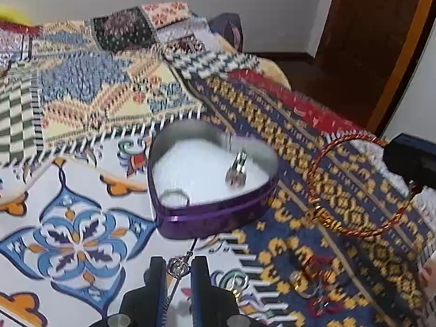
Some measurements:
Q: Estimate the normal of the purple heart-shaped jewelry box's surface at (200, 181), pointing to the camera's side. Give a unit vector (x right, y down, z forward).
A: x=0.03, y=-0.79, z=-0.62
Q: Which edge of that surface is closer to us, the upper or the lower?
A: the lower edge
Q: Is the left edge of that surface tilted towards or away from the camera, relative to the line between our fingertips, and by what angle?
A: away from the camera by 4°
